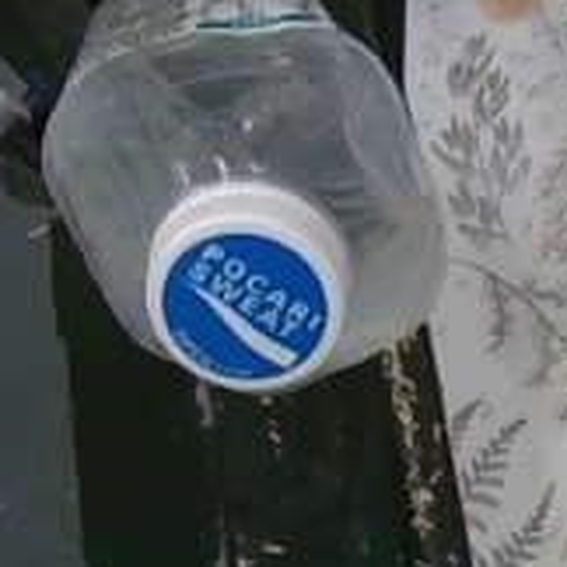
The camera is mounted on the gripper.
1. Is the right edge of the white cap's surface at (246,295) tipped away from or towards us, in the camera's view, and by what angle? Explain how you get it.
Normal (right, down, forward): x=-0.03, y=0.28, z=-0.96
Result: Towards by 3°.
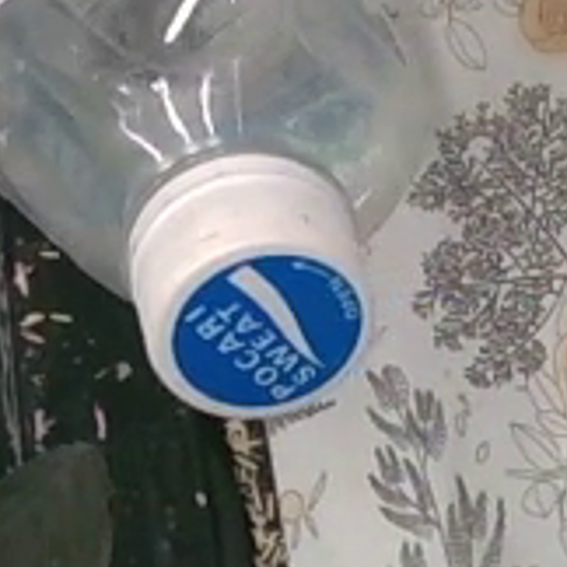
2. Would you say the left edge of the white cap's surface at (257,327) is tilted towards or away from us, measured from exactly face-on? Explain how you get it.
Normal (right, down, forward): x=0.17, y=0.56, z=-0.81
Result: Towards.
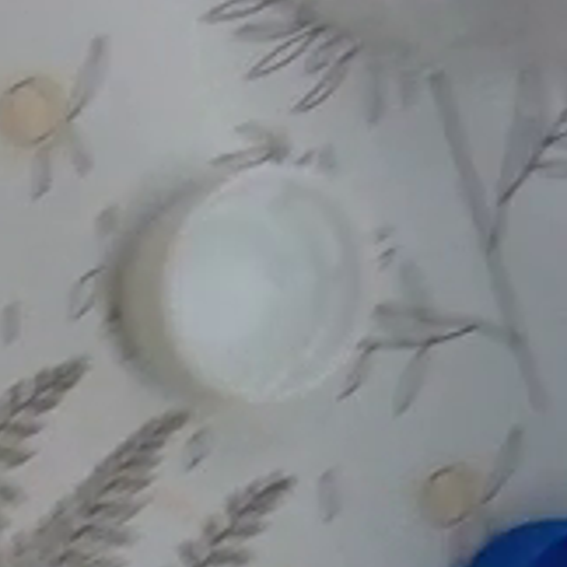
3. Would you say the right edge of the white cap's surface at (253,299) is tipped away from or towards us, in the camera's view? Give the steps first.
Normal (right, down, forward): x=0.58, y=-0.15, z=-0.80
Result: Away.
